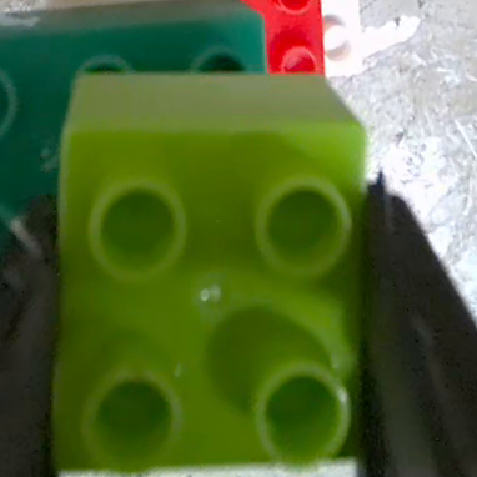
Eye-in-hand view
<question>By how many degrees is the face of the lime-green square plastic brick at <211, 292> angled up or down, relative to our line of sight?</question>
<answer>down by 24 degrees</answer>
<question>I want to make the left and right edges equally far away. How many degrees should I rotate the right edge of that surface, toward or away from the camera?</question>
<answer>turn it toward the camera by 3 degrees</answer>
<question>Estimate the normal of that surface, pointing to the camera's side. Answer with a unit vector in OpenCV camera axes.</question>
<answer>[0.08, 0.37, -0.93]</answer>
